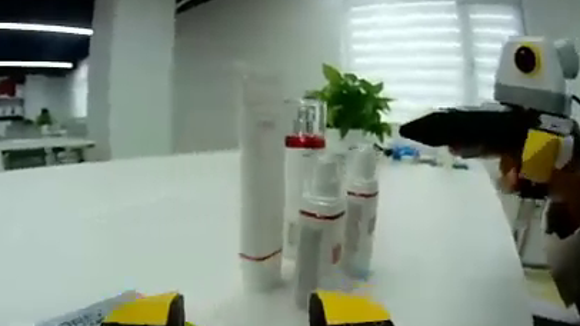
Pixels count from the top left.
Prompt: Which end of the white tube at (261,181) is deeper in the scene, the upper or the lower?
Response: lower

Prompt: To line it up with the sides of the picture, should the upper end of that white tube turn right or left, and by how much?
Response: 0°

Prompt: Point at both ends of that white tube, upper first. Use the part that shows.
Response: (260,73) and (260,289)

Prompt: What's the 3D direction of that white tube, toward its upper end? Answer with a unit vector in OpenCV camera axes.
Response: (0.01, -0.99, -0.15)

